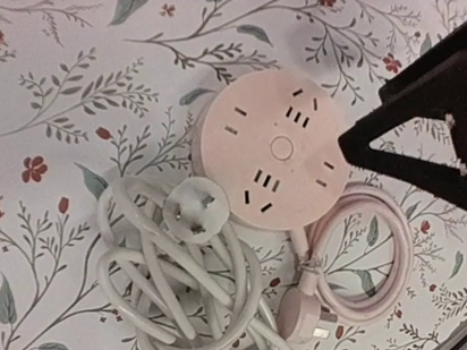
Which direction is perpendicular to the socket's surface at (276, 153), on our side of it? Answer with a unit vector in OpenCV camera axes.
x=0.29, y=-0.06, z=-0.95
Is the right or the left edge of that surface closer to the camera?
Left
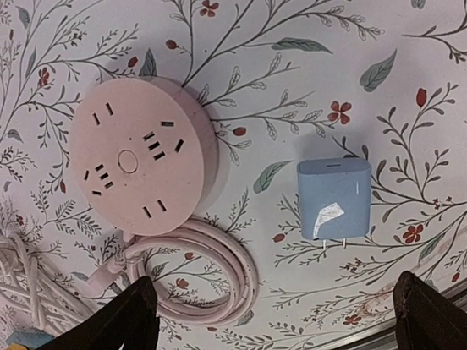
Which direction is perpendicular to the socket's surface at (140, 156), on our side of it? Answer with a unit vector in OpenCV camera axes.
x=-0.21, y=0.32, z=-0.92
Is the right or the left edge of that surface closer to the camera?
Right
